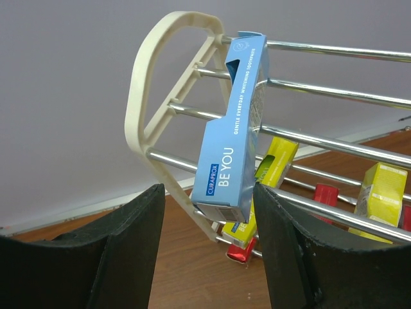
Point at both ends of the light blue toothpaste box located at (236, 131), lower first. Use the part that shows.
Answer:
(216, 221) and (257, 33)
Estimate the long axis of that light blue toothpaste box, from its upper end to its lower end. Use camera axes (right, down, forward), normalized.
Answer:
[-0.23, 0.84, -0.49]
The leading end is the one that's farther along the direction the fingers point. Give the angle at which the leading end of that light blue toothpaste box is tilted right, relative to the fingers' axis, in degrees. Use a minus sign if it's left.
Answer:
13
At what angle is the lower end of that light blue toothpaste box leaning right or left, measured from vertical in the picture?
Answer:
Left by 12°.
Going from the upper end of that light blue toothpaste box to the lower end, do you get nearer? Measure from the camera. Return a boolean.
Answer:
True
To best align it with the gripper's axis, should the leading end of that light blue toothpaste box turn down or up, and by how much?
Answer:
Turn it down by 10°.
